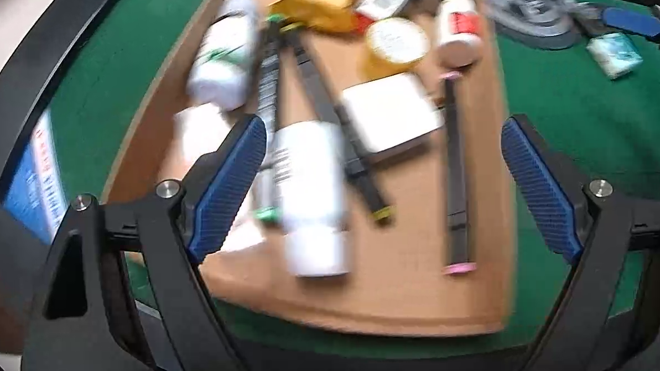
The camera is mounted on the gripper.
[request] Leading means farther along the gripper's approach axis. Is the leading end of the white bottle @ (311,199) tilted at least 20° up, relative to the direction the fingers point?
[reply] Yep.
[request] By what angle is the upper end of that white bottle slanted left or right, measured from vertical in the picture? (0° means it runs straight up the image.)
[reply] 3° left.
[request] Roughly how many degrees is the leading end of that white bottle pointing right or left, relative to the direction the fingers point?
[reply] 9° left.
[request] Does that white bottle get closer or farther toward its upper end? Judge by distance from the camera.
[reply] Farther.
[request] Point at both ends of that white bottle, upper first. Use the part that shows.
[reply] (308,121) and (317,276)
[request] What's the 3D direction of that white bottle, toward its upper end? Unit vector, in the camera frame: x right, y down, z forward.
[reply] x=-0.06, y=-0.96, z=0.27
